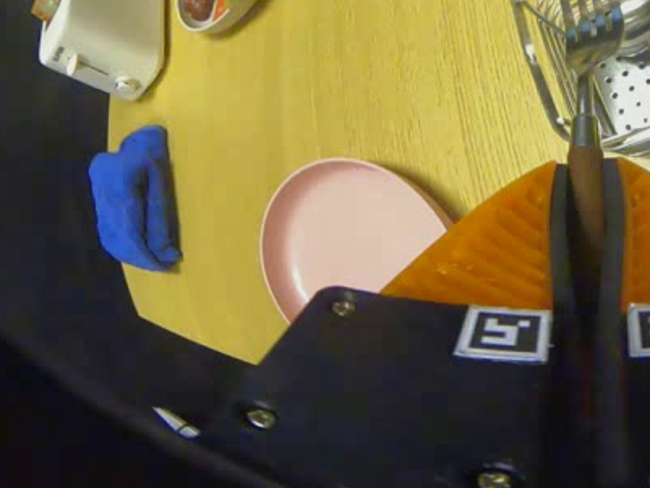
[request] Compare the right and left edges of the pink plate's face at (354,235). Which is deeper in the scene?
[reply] left
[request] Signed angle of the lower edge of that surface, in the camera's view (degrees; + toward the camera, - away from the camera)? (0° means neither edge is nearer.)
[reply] -6
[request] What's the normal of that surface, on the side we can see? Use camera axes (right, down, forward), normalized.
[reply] [-0.73, 0.08, -0.68]
